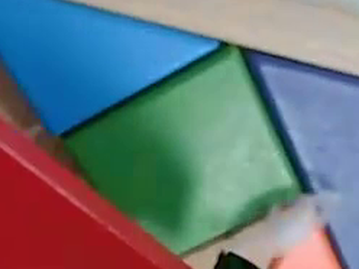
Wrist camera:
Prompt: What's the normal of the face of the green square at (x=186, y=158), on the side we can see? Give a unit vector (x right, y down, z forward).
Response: [0.21, 0.39, -0.89]

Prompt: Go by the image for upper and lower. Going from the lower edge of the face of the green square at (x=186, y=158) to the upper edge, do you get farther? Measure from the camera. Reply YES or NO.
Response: NO

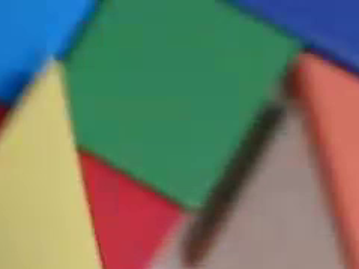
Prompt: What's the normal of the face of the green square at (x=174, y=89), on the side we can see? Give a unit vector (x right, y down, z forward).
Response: [0.24, -0.31, -0.92]

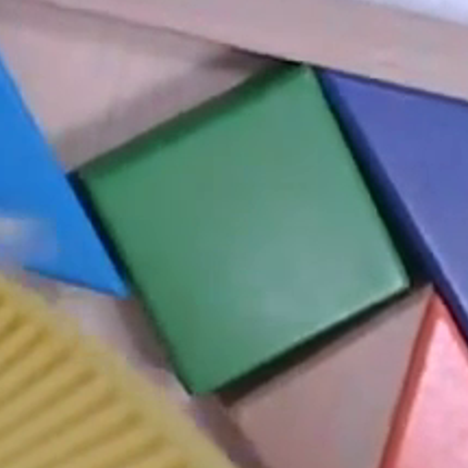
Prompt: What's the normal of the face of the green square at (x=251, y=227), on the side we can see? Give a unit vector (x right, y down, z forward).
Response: [0.33, 0.22, -0.92]

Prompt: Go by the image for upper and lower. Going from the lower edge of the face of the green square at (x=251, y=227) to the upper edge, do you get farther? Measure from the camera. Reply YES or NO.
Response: NO

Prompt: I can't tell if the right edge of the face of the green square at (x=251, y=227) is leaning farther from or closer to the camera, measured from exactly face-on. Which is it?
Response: Farther

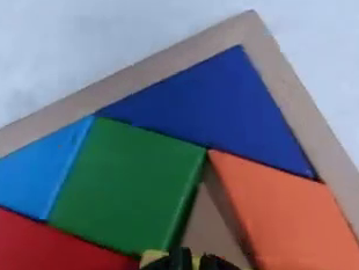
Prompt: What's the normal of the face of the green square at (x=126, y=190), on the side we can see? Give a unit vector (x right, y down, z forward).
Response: [-0.23, -0.42, -0.88]

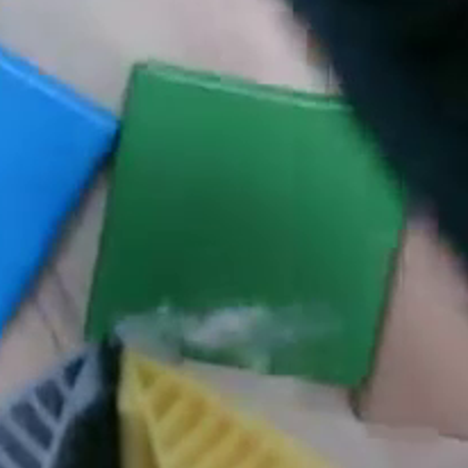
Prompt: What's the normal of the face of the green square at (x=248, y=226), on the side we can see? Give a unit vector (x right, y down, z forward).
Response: [0.06, 0.24, -0.97]

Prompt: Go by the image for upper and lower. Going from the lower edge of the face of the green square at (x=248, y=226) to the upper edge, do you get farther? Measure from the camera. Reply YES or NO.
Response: NO

